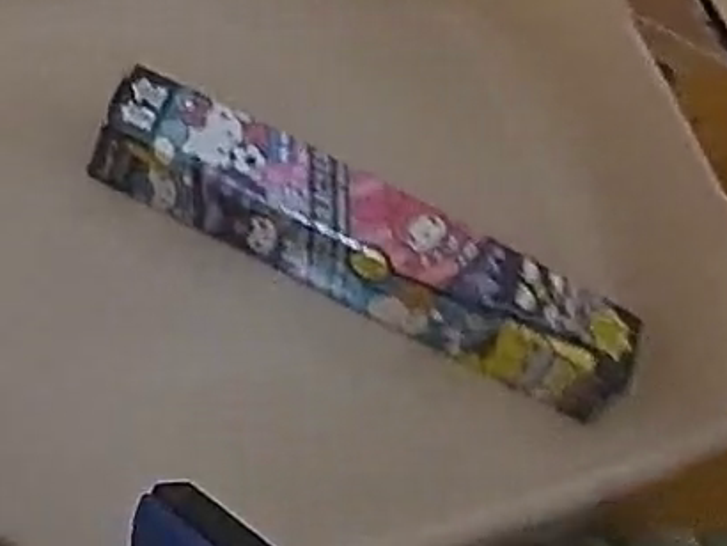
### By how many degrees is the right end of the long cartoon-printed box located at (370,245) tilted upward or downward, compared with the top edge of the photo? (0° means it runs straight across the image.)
down by 27°

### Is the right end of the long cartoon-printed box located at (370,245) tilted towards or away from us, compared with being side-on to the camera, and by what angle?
away by 7°

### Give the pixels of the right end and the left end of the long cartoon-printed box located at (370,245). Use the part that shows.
(631,383) and (103,113)

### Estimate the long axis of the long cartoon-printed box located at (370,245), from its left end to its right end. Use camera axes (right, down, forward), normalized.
x=0.89, y=0.44, z=0.13

